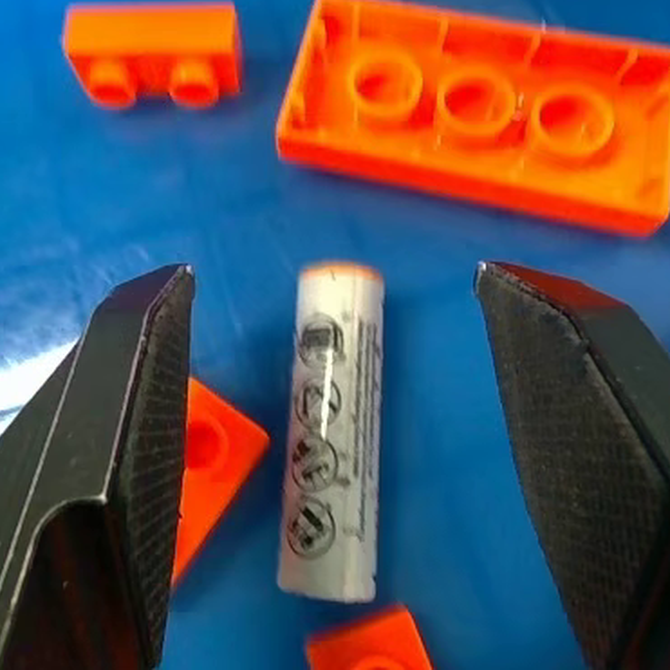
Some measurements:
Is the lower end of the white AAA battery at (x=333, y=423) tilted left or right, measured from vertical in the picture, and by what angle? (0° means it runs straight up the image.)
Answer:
1 deg left.
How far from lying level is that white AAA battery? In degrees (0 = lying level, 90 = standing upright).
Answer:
3 deg.
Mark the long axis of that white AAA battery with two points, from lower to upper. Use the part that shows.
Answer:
(x=330, y=600) and (x=336, y=262)
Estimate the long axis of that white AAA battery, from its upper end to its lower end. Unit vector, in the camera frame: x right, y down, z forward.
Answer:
x=-0.02, y=0.98, z=-0.19
